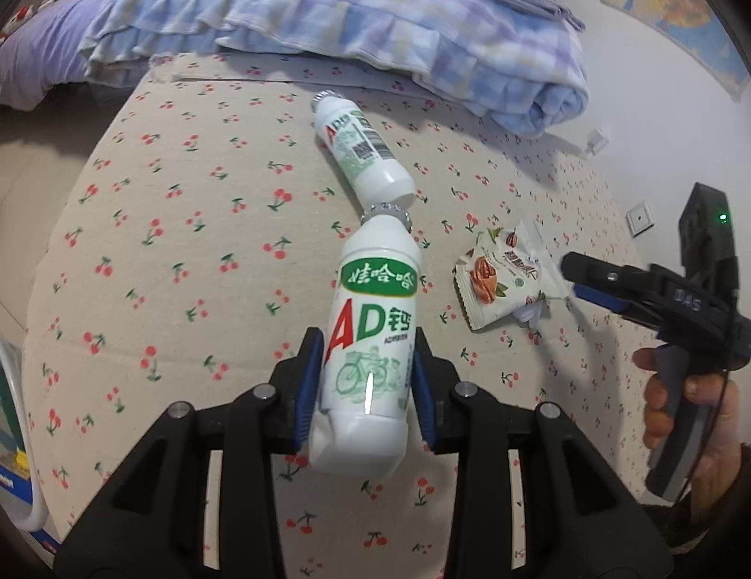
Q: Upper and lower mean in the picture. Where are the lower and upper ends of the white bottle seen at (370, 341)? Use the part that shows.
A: (352, 475) and (385, 203)
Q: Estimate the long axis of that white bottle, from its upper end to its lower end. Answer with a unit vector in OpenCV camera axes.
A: (-0.10, 0.86, -0.51)
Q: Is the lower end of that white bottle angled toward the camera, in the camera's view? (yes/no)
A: yes
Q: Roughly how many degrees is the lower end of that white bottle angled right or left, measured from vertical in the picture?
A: left by 7°
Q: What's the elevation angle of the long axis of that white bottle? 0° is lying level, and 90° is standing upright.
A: 7°
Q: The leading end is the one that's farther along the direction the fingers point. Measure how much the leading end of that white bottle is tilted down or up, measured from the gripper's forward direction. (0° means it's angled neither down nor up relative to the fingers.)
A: up by 39°
